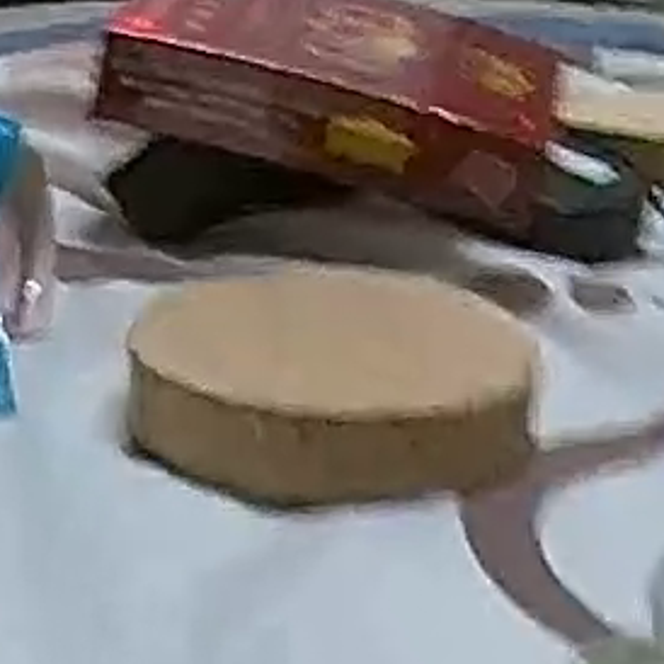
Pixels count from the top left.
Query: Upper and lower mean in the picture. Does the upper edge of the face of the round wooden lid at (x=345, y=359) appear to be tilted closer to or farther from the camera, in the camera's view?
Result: Farther from the camera.
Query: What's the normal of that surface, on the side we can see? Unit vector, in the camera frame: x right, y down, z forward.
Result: (0.05, -0.92, -0.40)
